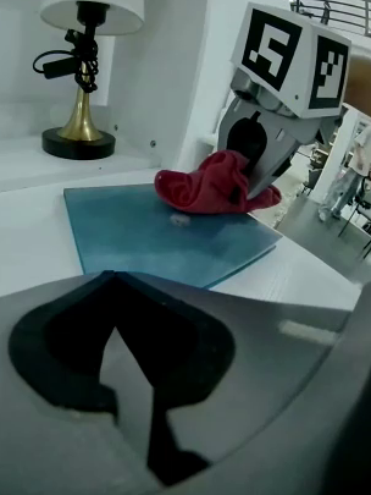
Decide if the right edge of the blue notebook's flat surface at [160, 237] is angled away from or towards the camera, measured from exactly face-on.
away

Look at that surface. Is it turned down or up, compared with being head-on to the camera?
up

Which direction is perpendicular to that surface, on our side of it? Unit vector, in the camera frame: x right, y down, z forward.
(0.34, -0.69, -0.64)

